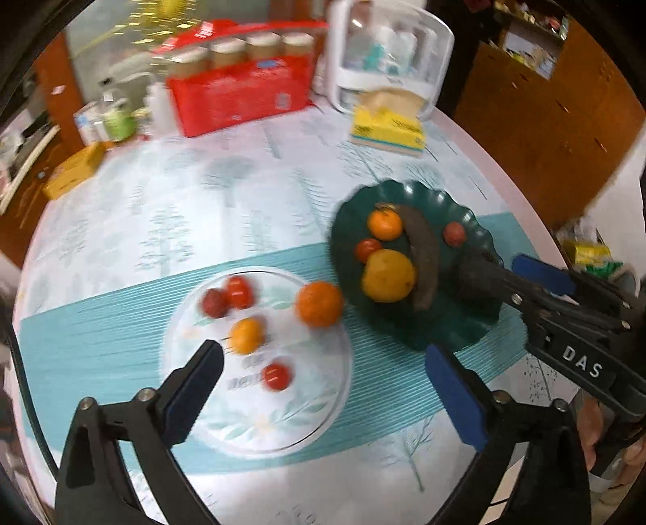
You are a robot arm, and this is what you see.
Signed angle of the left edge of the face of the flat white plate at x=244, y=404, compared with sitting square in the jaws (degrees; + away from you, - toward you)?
-3
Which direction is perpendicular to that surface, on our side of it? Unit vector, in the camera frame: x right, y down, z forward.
[0.08, -0.50, -0.86]
